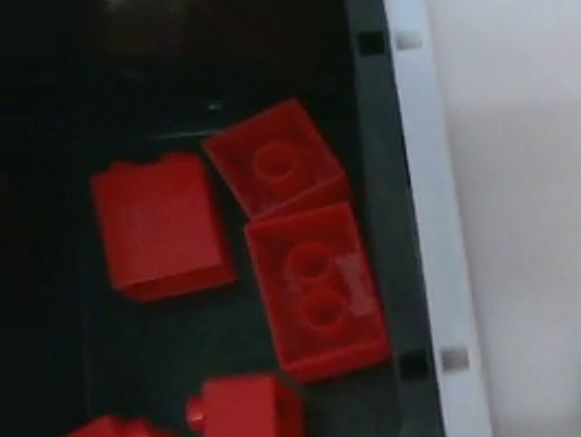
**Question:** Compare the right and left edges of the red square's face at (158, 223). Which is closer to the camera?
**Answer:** right

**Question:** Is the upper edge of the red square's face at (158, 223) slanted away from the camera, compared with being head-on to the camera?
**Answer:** yes

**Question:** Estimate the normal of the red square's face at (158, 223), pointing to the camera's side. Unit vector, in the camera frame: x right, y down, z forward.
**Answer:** [-0.24, -0.40, -0.88]

